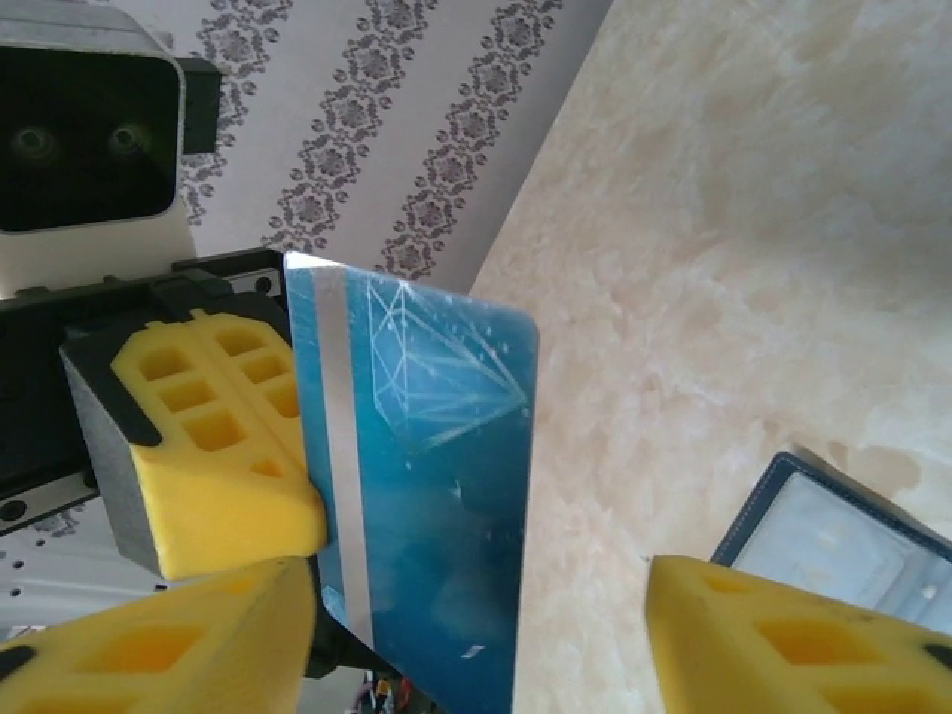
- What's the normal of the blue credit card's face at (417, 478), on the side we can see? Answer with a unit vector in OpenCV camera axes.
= x=-0.62, y=0.29, z=-0.73
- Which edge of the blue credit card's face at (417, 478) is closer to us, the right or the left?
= right
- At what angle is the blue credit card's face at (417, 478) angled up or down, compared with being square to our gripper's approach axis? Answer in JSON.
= {"direction": "up", "degrees": 3}
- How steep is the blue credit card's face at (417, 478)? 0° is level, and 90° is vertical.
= 44°
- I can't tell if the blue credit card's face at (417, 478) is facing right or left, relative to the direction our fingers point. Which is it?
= left
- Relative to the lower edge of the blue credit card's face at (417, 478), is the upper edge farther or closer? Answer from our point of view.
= closer
